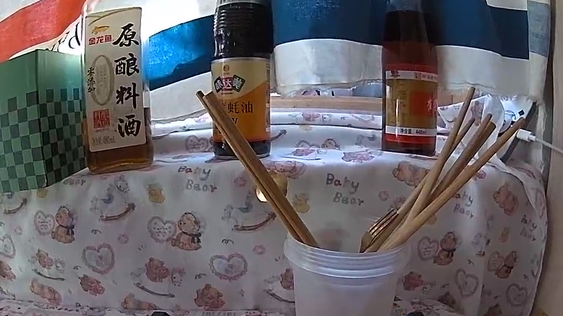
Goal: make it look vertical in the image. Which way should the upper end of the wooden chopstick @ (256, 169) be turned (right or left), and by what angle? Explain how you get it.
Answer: Ends: upper (201, 88); lower (311, 250)
Result: Turn it right by 34°.
